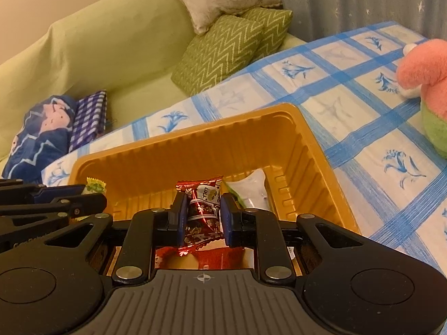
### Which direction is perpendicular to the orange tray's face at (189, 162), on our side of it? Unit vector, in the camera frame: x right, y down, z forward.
(0.07, 0.56, -0.83)

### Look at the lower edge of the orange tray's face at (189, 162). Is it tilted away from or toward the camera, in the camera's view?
away from the camera

